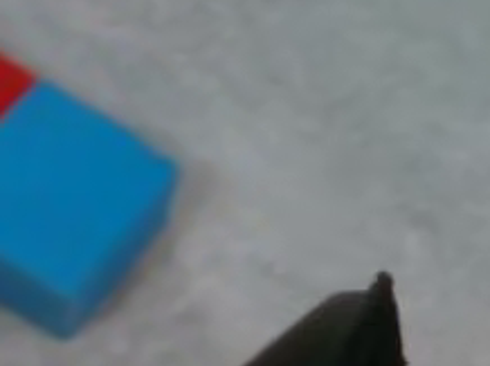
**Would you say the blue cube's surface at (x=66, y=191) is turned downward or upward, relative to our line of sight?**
Upward

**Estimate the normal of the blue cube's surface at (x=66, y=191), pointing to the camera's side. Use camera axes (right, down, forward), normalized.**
(0.12, -0.33, -0.94)

